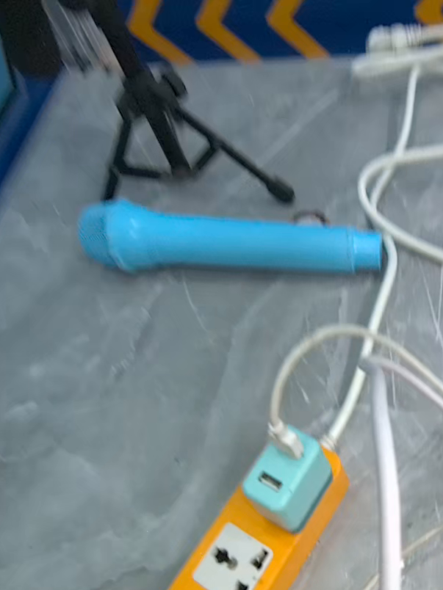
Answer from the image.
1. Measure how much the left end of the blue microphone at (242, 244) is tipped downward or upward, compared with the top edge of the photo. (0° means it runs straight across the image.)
4° upward
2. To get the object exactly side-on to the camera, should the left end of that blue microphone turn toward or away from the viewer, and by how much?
Turn it 20° toward the viewer
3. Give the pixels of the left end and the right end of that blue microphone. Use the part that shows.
(79, 231) and (381, 255)
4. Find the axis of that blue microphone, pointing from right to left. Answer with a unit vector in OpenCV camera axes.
x=-0.93, y=-0.03, z=0.36
